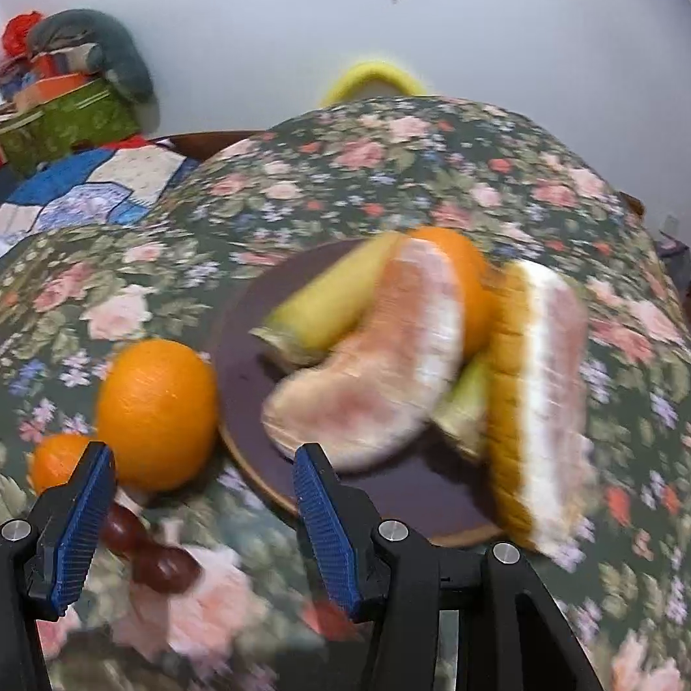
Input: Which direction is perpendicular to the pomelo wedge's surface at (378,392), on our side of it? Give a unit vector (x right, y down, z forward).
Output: x=-0.13, y=-0.07, z=-0.99
